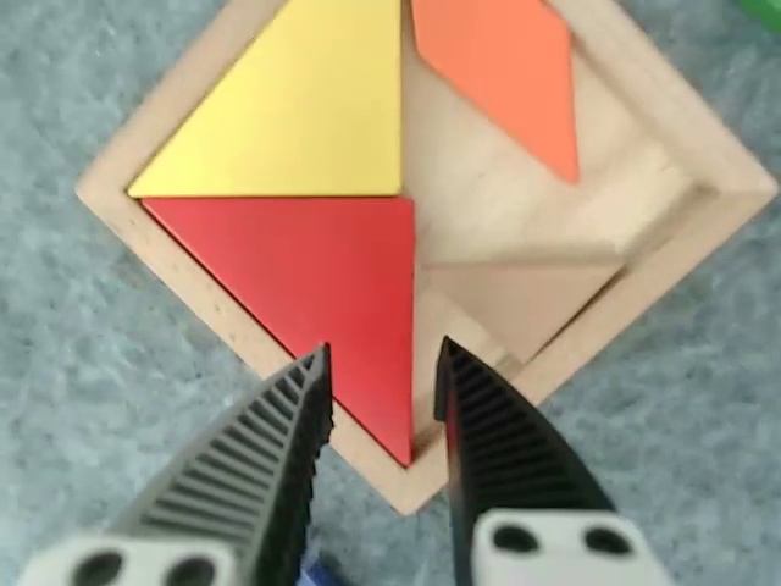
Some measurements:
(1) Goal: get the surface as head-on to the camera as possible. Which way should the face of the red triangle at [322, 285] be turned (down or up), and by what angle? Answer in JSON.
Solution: {"turn": "up", "degrees": 16}
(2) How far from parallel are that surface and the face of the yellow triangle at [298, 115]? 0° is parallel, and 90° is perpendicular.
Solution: 3 degrees
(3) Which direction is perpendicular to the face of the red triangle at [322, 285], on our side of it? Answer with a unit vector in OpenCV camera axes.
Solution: [-0.05, 0.28, -0.96]
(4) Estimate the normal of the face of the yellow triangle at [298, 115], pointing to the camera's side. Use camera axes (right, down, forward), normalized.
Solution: [-0.05, 0.23, -0.97]
